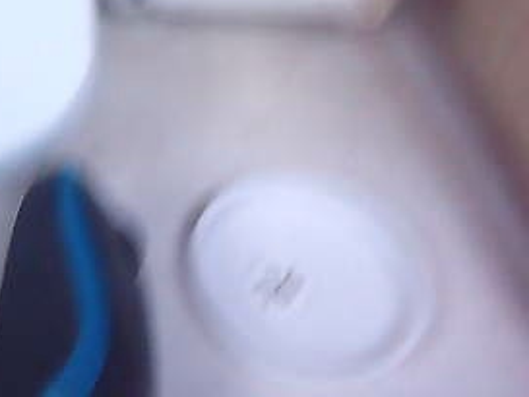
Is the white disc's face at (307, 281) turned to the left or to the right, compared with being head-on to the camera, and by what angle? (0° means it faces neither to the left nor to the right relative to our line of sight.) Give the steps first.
Normal (right, down, forward): (0.17, -0.51, -0.84)
Result: 13° to the right
